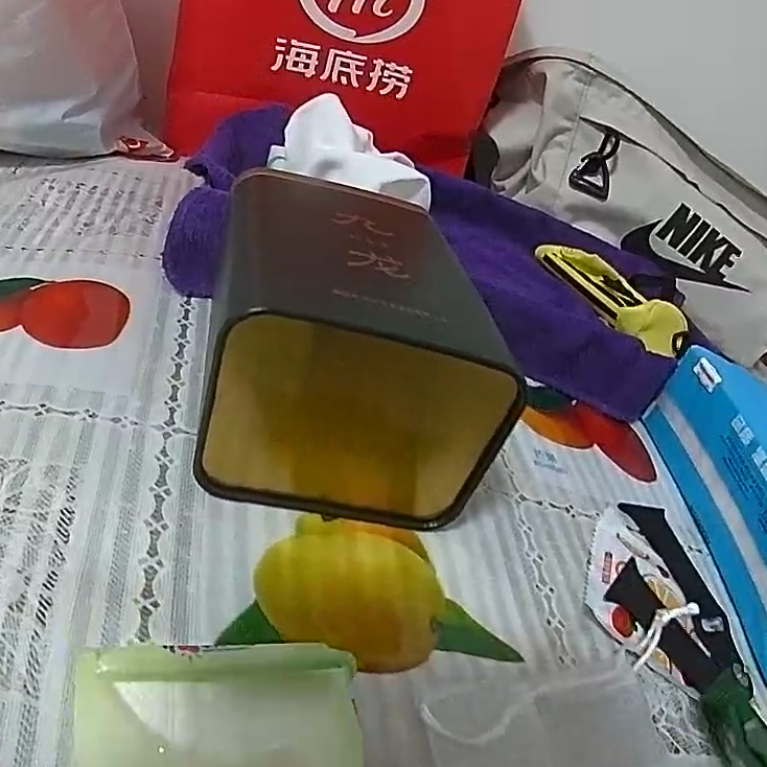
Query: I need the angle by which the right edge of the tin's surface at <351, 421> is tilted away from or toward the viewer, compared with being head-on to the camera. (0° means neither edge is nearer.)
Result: 7° away from the viewer
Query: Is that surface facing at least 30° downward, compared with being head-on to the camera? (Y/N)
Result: Y
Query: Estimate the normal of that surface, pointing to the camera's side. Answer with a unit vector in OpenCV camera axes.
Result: [0.13, 0.59, -0.80]
